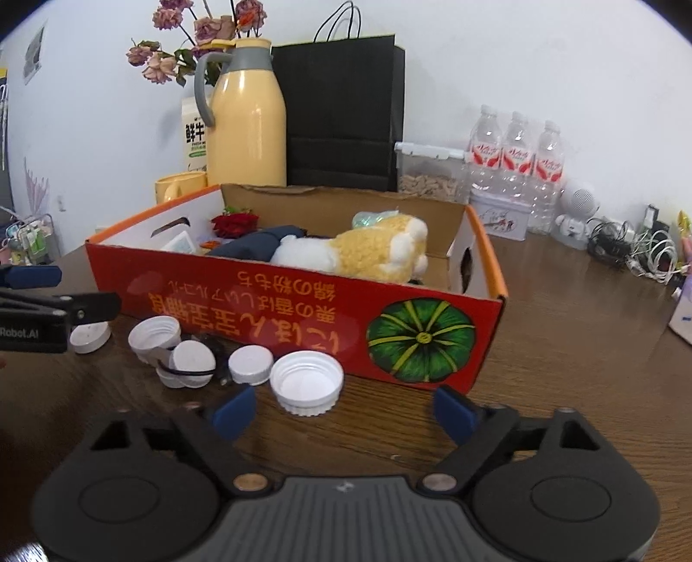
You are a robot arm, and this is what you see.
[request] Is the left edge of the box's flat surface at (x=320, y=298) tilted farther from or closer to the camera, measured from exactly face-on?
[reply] Farther.
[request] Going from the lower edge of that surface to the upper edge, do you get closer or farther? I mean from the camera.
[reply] Closer.
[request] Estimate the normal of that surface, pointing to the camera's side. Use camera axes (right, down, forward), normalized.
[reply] [-0.26, 0.47, -0.84]
